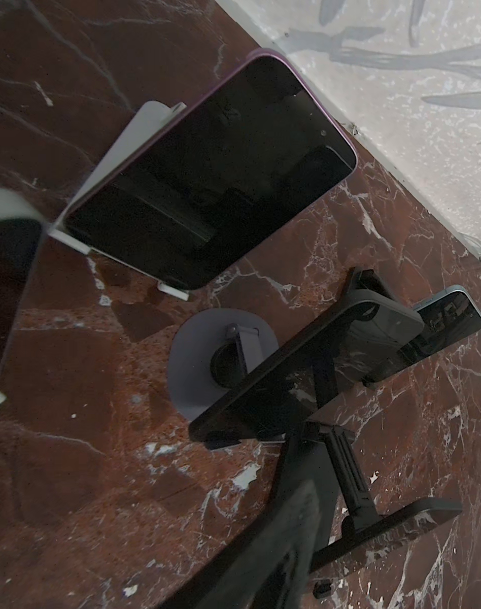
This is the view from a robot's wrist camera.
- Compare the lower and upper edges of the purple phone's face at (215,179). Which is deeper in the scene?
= lower
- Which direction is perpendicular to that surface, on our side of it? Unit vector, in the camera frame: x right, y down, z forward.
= [-0.02, 0.72, -0.70]
